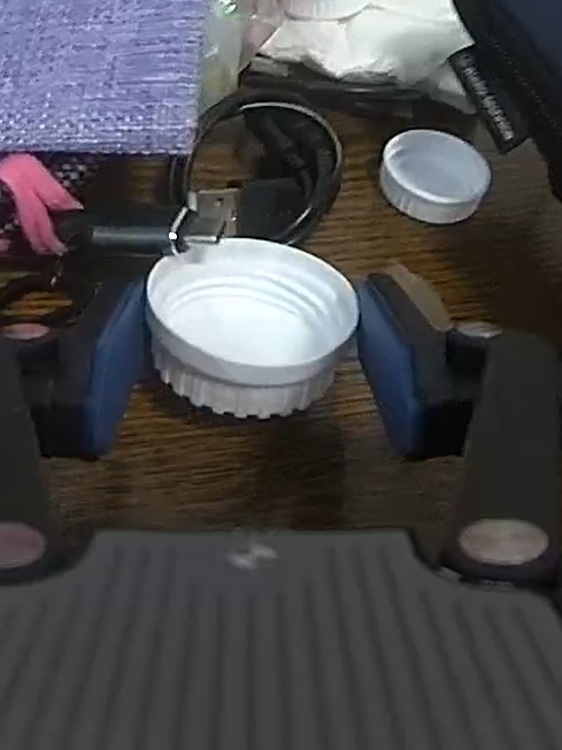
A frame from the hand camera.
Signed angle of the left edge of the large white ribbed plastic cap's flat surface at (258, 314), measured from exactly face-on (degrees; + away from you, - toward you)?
-6
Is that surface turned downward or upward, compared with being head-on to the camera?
Up
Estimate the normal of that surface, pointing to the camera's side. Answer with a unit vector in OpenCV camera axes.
[0.09, -0.68, -0.72]
